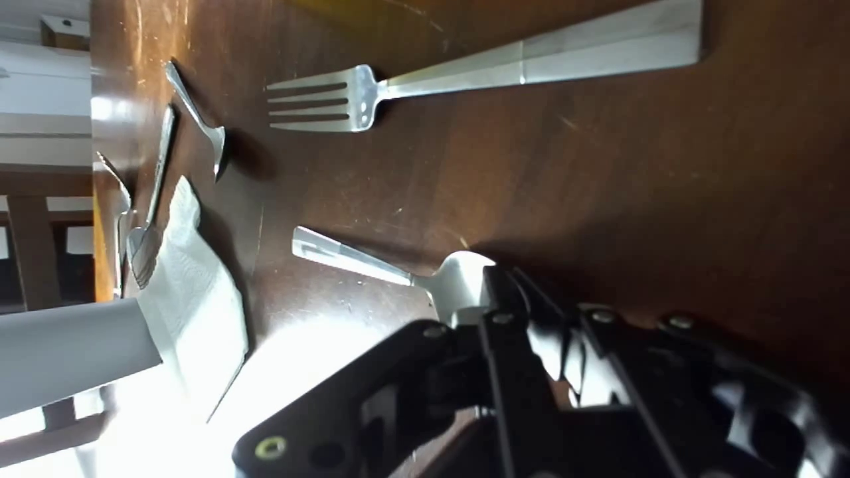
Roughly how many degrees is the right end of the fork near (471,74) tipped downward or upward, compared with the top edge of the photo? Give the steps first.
Ends: right (701,28); left (267,115)
Result: Upward by 11 degrees.
